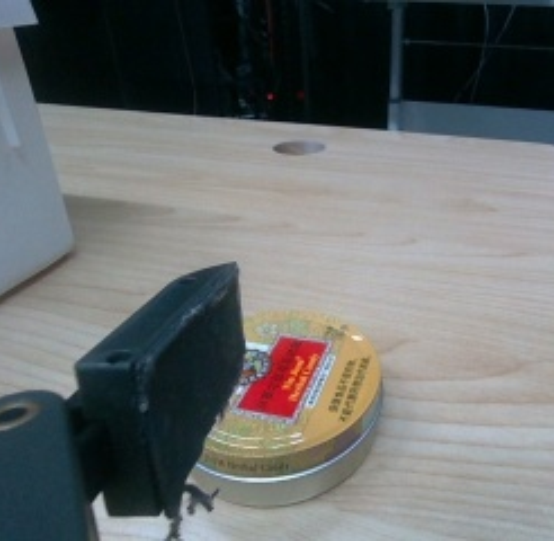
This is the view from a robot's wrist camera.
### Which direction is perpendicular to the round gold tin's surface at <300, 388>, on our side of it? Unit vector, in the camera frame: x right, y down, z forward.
x=-0.09, y=-0.86, z=-0.51

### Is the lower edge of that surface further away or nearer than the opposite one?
Nearer

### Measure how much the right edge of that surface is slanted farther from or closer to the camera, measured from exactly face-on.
Closer to the camera by 7°

